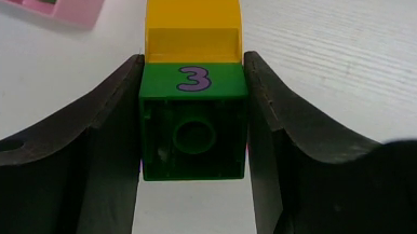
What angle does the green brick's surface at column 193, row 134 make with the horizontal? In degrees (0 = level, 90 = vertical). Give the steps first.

Normal (right, down, forward): (0.02, 0.46, -0.89)
Up: (-0.13, 0.06, -0.99)
Result: 25°

